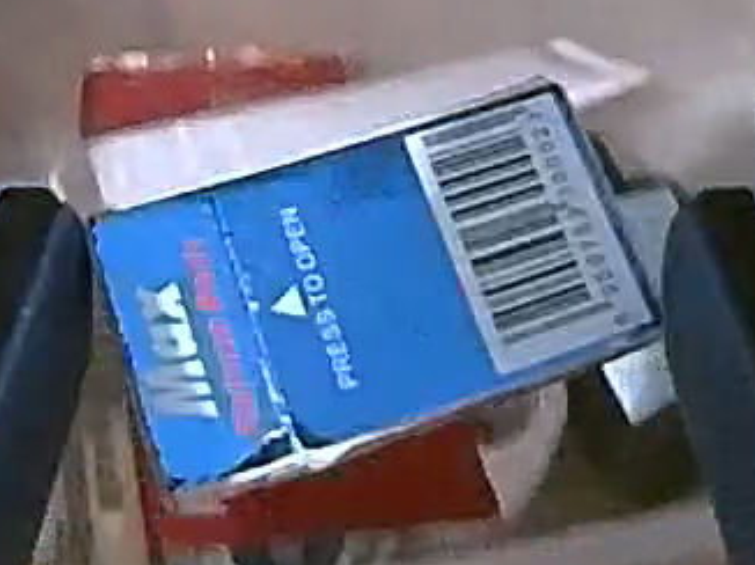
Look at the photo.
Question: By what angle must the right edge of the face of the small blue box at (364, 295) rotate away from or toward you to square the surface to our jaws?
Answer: Turn it 5 deg toward me

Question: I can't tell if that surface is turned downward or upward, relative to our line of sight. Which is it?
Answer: Upward

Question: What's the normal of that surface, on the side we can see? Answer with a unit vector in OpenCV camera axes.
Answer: [0.10, -0.23, -0.97]

